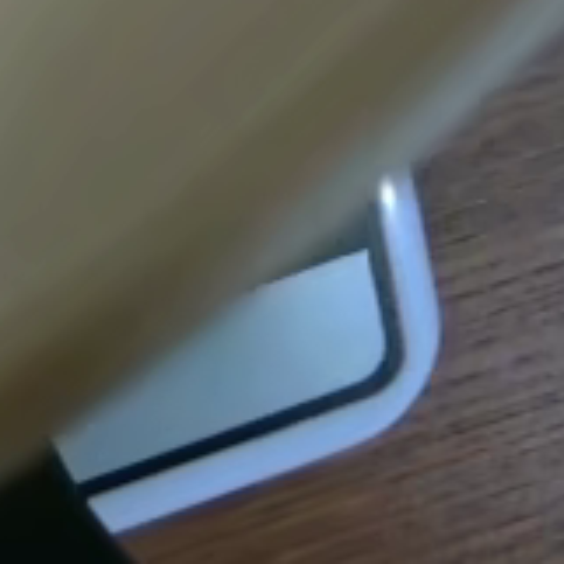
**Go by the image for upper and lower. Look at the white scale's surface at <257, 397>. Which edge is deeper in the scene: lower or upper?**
the lower edge

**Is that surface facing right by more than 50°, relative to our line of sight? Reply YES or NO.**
NO

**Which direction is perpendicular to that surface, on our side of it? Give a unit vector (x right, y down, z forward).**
[0.43, 0.40, -0.81]

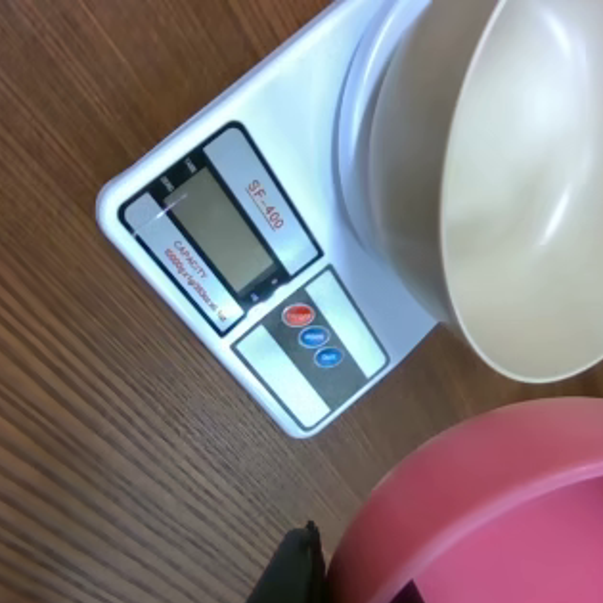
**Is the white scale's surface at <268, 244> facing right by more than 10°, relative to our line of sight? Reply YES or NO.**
YES

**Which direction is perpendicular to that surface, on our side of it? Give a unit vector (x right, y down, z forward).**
[0.44, 0.36, -0.82]

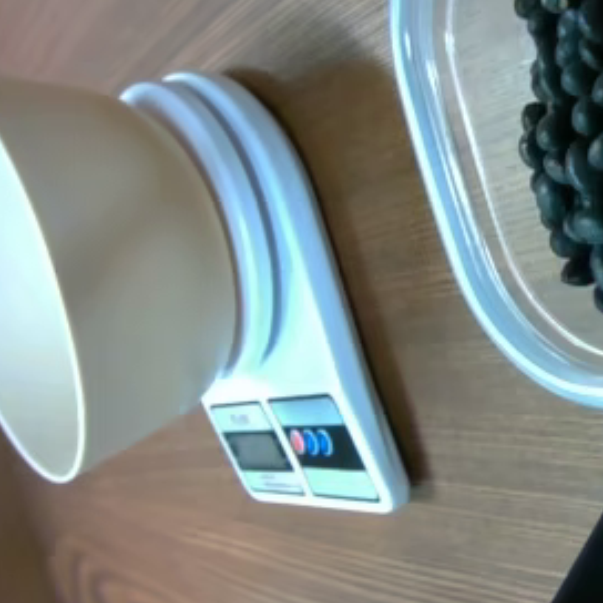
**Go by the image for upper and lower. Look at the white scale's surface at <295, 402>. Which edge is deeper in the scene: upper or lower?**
the lower edge

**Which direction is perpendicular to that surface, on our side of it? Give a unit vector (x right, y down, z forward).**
[-0.83, 0.36, -0.44]

